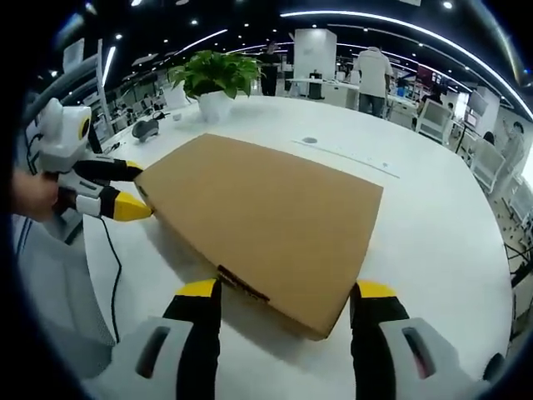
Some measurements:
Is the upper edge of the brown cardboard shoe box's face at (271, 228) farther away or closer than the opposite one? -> farther away
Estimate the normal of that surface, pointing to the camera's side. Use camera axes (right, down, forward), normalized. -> x=-0.06, y=-0.71, z=-0.70
